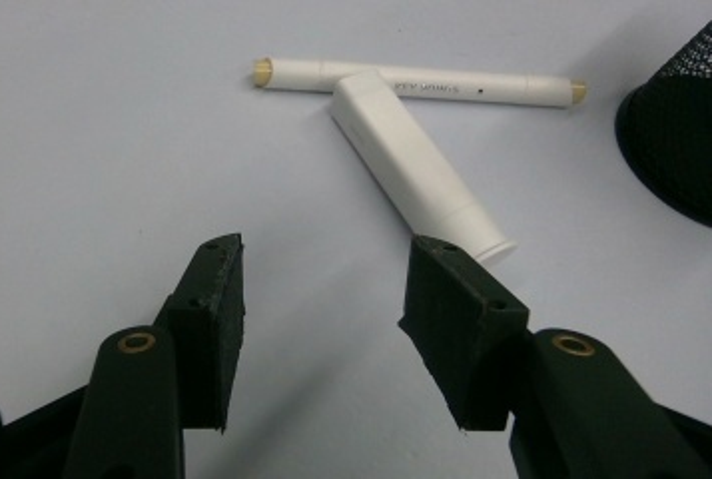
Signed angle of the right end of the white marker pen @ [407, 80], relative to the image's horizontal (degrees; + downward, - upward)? 5
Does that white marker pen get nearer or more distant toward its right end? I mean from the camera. More distant.
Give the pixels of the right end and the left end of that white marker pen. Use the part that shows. [584, 96] and [254, 67]
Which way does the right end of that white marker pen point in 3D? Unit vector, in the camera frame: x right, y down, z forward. x=0.98, y=0.07, z=0.19
